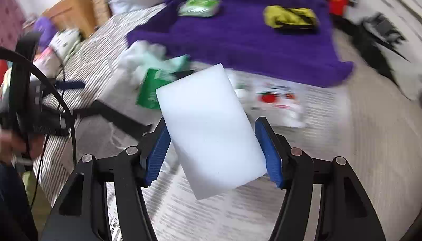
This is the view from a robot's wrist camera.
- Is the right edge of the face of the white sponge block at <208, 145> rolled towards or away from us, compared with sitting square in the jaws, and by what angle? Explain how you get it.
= Normal (right, down, forward): [-0.12, -0.03, -0.99]
Line between the fingertips: [1.00, 0.00, -0.02]
Result: towards by 6 degrees
